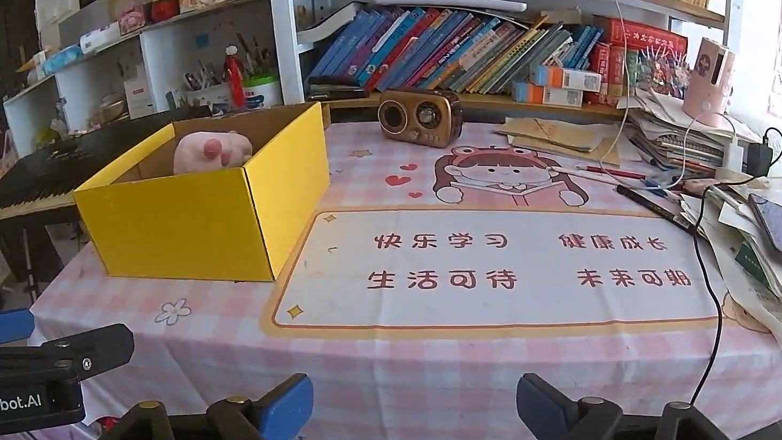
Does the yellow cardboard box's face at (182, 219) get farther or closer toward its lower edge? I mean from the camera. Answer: Farther
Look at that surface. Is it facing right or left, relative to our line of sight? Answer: Left
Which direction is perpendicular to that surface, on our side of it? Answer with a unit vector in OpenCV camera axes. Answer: [-0.12, 0.52, -0.85]
